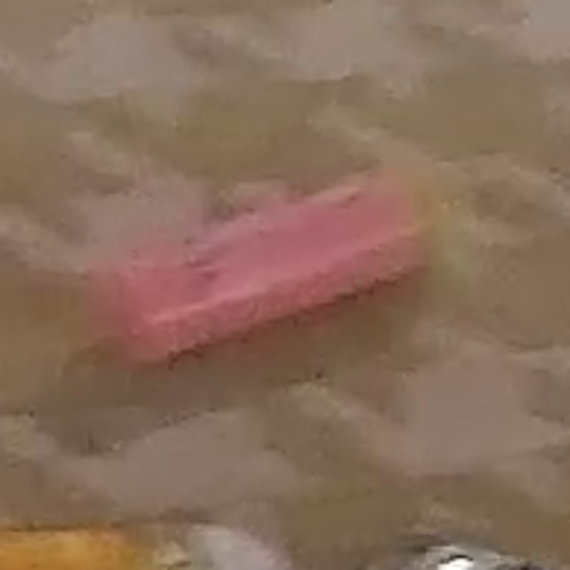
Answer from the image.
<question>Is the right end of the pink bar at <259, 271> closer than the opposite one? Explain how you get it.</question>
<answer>Ends: right <424, 217>; left <94, 324>
Axis, left to right (right, down, forward): x=0.82, y=-0.27, z=0.51
Result: No</answer>
